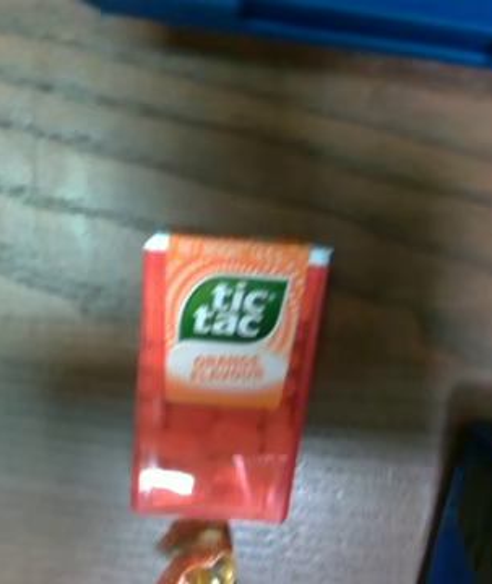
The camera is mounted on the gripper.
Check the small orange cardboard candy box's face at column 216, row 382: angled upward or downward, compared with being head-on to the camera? Downward
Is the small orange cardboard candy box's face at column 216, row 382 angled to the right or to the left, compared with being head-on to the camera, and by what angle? To the right by 2°
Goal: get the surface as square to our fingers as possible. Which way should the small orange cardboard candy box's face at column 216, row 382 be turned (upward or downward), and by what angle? Turn it downward by 13°
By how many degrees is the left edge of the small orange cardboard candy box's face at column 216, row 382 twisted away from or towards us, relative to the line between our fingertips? Towards us by 3°
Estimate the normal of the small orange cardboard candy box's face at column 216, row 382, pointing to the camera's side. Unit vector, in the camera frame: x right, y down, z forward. x=0.09, y=0.24, z=-0.97
